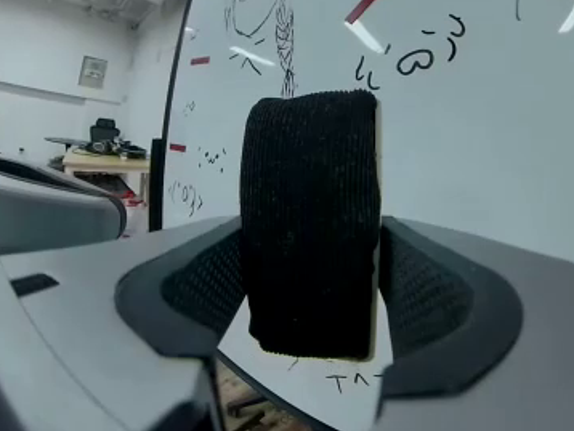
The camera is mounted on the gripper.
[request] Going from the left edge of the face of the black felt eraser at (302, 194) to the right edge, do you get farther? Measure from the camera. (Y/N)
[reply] N
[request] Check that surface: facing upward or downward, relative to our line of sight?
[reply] downward
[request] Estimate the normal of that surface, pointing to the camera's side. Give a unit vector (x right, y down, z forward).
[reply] x=-0.35, y=0.21, z=-0.91
